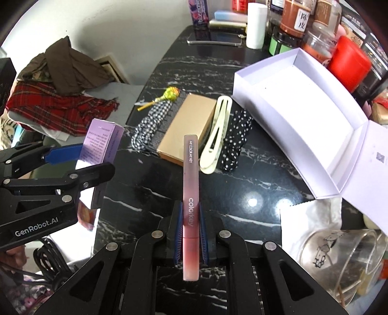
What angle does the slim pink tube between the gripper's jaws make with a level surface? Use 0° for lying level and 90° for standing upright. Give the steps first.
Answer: Ends: upper (190, 135); lower (191, 280)
Axis, lower to upper (right, down, forward): (-0.01, -0.94, 0.34)
Up: (-0.15, -0.30, -0.94)
Result: 2 degrees
